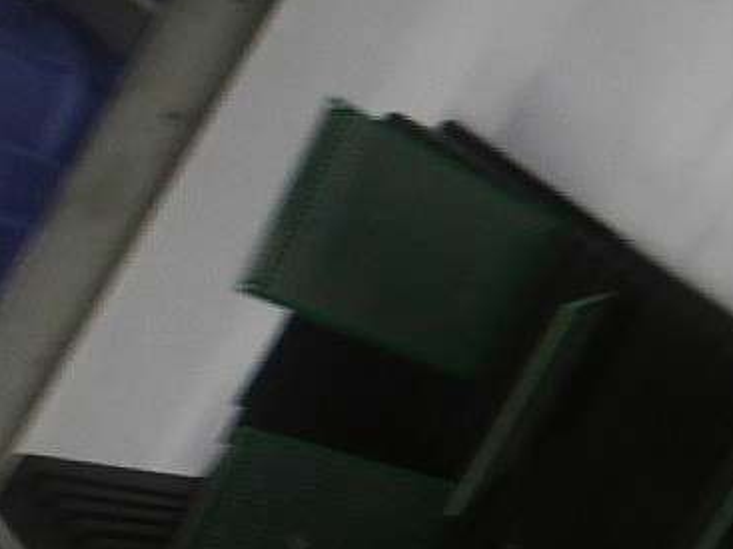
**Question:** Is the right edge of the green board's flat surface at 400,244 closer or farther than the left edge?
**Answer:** Farther

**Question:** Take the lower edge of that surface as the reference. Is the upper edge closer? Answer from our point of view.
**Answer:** Yes

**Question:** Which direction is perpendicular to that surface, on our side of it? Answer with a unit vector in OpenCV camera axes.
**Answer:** [0.31, 0.33, -0.89]

